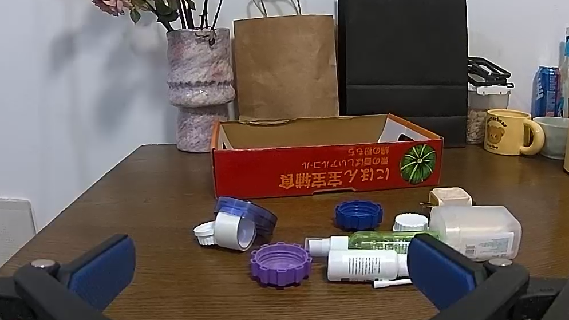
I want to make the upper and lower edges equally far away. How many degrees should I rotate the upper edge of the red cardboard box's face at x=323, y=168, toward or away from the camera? Turn it away from the camera by 20 degrees.
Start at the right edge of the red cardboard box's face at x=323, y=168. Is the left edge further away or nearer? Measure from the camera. Nearer.
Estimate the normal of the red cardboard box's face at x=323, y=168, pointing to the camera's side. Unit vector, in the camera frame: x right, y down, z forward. x=0.13, y=0.31, z=-0.94
